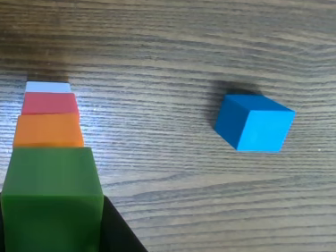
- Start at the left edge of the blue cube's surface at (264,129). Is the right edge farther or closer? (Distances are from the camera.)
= farther
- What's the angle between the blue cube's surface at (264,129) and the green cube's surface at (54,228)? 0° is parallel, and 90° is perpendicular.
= 7°
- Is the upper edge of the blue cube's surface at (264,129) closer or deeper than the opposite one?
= closer
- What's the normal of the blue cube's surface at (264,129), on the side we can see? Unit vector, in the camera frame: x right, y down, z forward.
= (0.35, 0.40, -0.85)
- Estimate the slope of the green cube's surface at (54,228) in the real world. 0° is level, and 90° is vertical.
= 8°
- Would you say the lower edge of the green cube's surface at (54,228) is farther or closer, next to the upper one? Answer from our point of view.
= farther
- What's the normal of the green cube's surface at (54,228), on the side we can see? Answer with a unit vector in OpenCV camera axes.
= (0.35, 0.29, -0.89)
